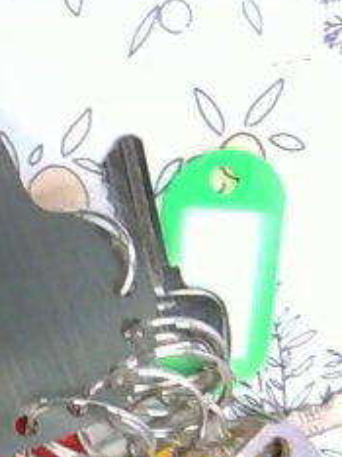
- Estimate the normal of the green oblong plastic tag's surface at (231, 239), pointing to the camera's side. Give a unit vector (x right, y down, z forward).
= x=0.42, y=-0.20, z=-0.88
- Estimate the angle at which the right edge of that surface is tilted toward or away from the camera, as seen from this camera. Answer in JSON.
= {"direction": "away", "degrees": 29}
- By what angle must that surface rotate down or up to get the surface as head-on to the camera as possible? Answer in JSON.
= {"turn": "down", "degrees": 12}
